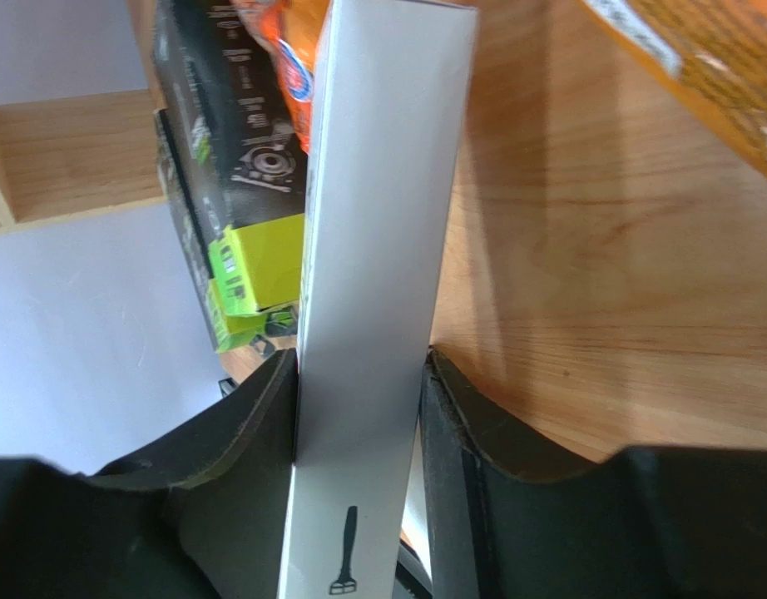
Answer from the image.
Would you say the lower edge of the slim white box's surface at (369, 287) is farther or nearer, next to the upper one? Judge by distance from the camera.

Farther.

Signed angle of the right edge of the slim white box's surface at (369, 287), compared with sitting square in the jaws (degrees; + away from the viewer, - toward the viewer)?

7

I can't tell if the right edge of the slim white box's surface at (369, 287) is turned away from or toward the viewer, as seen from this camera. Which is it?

Away.

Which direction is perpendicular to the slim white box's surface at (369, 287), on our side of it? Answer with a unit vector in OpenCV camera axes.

(0.16, 0.28, -0.94)

